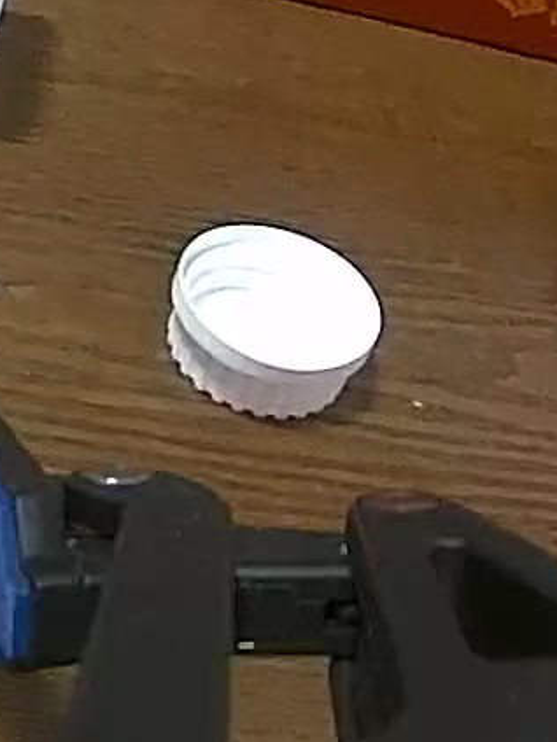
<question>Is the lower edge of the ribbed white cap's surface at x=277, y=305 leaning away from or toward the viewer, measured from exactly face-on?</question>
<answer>Toward the viewer.</answer>
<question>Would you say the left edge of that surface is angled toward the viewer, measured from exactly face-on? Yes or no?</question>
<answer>Yes.</answer>
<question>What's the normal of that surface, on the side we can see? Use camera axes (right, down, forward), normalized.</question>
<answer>[0.30, -0.71, -0.63]</answer>
